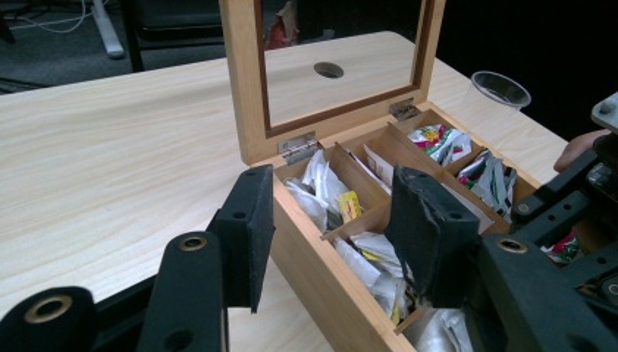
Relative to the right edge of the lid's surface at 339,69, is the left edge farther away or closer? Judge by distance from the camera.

closer

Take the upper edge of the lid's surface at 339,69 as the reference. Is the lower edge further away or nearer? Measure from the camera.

further away

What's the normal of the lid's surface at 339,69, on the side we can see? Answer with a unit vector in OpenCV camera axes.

[0.62, 0.38, -0.68]

